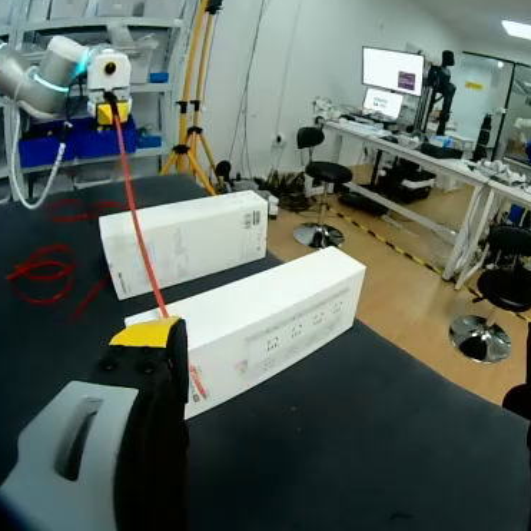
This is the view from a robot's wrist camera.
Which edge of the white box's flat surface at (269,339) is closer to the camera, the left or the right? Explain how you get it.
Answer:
Normal (right, down, forward): (0.56, 0.49, -0.67)
Result: The left edge.
